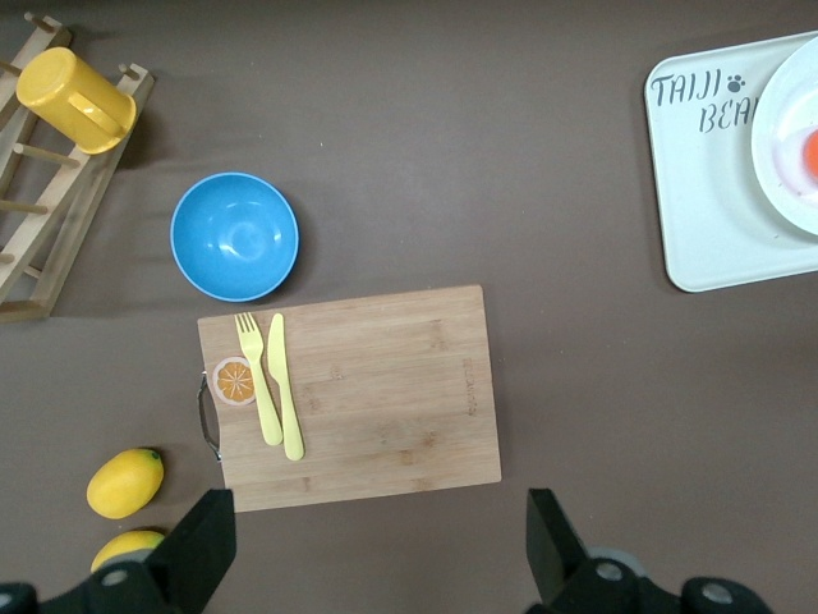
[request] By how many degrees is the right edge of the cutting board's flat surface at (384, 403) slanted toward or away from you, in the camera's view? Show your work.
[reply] Normal (right, down, forward): (0.00, 0.09, -1.00)
Result: 3 degrees toward.
